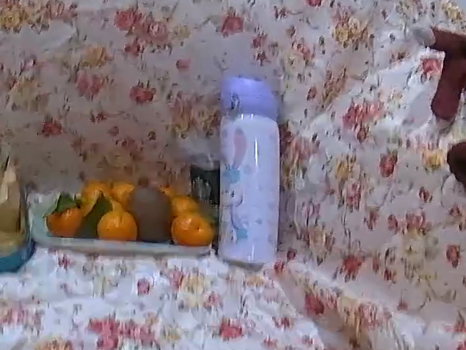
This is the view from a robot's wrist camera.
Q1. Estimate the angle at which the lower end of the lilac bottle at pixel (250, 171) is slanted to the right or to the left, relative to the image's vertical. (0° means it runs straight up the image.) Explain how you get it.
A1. Ends: lower (246, 266); upper (247, 77)
Result: 0°

